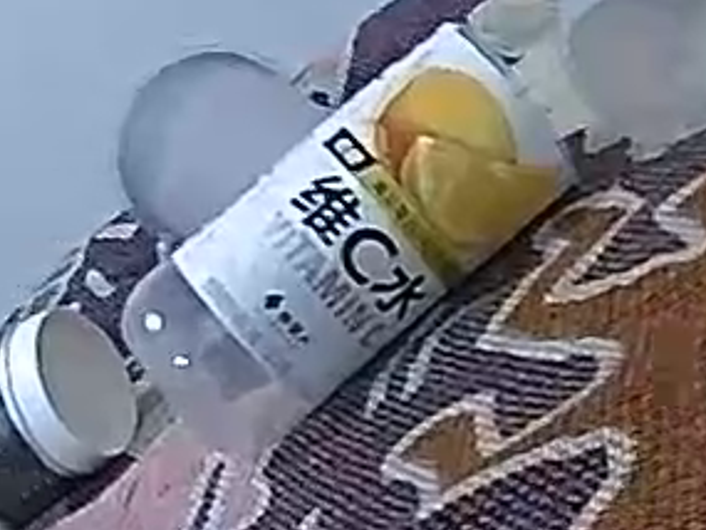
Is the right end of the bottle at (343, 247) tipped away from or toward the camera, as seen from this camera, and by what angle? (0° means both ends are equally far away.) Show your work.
Ends: right (526, 90); left (167, 412)
Axis, left to right (right, down, forward): x=0.75, y=-0.67, z=-0.03
Result: 2° toward
